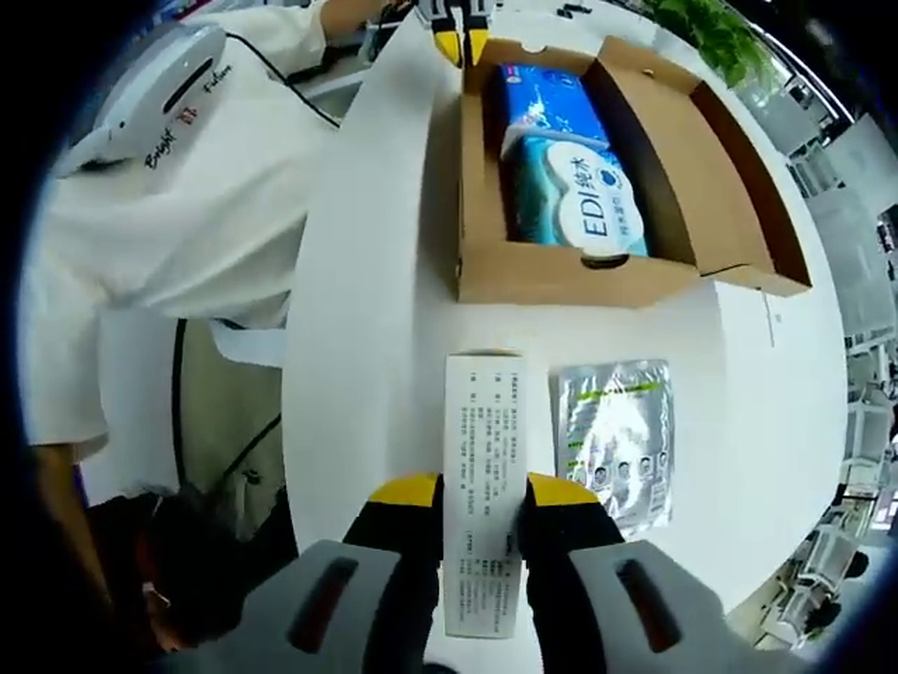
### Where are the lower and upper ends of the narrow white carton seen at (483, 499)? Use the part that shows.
(478, 638) and (485, 354)

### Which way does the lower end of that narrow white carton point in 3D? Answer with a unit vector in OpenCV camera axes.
x=-0.04, y=0.96, z=-0.26

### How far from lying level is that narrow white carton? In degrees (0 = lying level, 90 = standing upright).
4°

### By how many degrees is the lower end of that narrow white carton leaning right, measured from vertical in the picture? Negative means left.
-1

